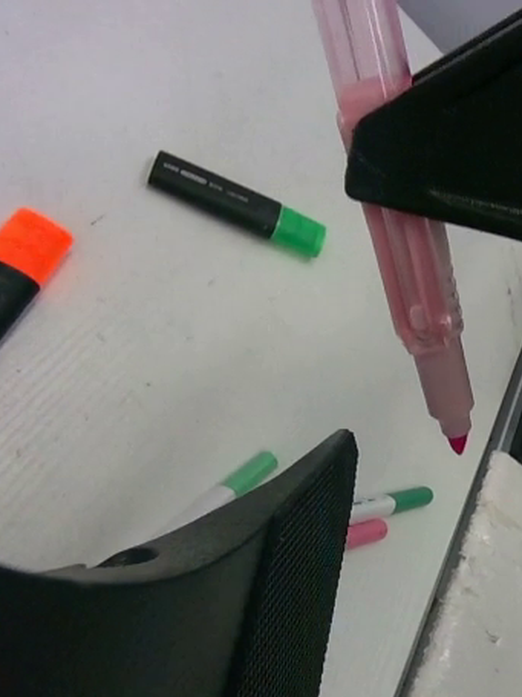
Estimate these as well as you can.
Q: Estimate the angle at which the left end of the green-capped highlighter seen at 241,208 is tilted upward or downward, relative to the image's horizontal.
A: 25 deg upward
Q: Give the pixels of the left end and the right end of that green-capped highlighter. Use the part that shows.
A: 150,167 and 323,246
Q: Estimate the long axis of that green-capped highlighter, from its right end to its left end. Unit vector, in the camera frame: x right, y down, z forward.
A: x=-0.92, y=-0.33, z=-0.20
